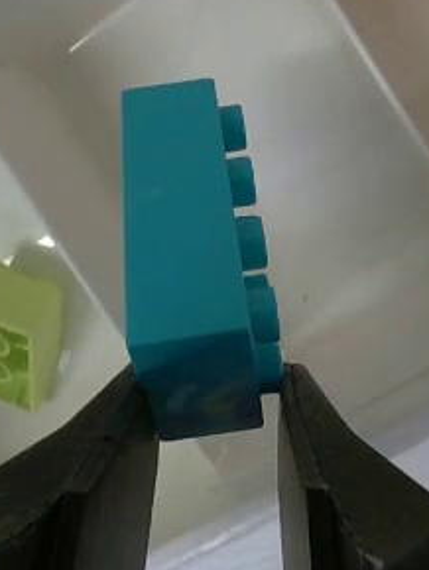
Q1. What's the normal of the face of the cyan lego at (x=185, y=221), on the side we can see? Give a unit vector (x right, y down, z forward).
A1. (-0.12, -0.63, -0.77)

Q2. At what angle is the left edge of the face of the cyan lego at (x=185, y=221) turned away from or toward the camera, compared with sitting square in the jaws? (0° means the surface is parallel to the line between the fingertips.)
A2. 5 deg away from the camera

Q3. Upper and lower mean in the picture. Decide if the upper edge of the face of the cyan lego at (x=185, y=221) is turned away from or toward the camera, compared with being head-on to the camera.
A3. Away from the camera

